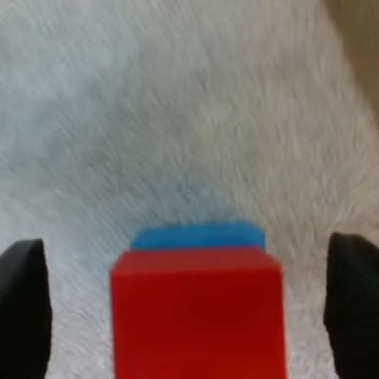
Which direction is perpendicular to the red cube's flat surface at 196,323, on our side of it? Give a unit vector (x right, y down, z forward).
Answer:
[0.04, -0.03, -1.00]
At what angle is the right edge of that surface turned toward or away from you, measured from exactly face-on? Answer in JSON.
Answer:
{"direction": "away", "degrees": 3}
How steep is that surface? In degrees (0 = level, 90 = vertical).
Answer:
8°
